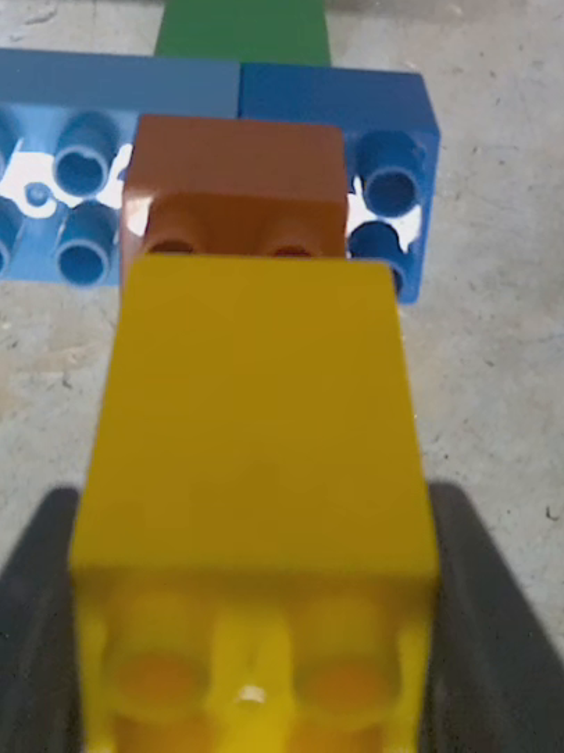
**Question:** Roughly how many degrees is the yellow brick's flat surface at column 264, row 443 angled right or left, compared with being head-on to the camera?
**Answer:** Right by 2 degrees.

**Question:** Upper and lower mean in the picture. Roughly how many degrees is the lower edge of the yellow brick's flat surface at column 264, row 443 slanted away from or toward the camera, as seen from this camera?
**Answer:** Toward the camera by 40 degrees.

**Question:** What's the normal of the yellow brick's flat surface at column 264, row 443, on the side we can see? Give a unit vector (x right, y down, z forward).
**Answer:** (0.03, -0.69, -0.72)

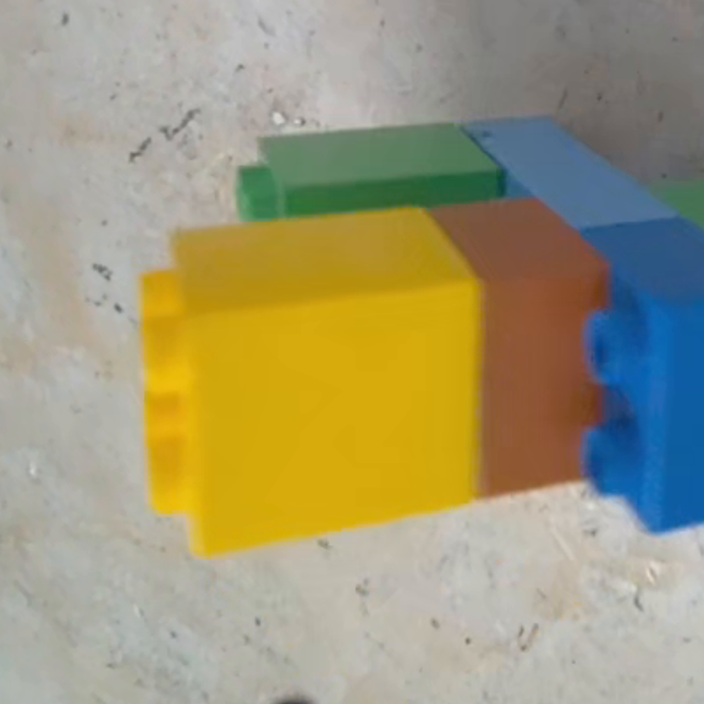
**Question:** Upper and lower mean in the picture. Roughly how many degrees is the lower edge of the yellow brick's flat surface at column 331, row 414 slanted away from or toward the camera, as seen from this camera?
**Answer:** Away from the camera by 30 degrees.

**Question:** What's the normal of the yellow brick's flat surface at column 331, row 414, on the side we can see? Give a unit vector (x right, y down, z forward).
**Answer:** (0.14, 0.45, -0.88)

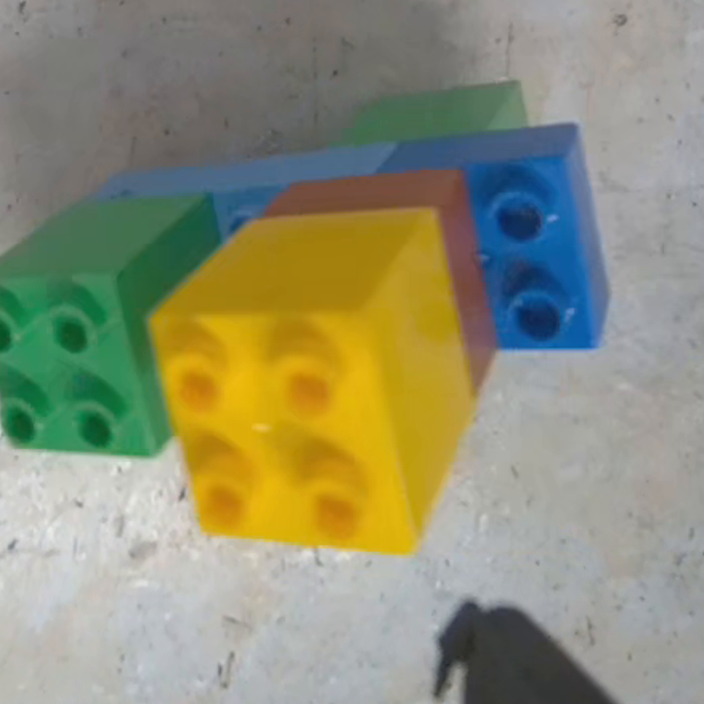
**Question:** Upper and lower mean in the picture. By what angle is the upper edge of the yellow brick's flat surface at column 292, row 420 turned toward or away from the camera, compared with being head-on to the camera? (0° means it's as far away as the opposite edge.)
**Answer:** Toward the camera by 31 degrees.

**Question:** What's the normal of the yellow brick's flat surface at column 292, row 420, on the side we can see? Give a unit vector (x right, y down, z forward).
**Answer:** (-0.17, 0.46, -0.87)

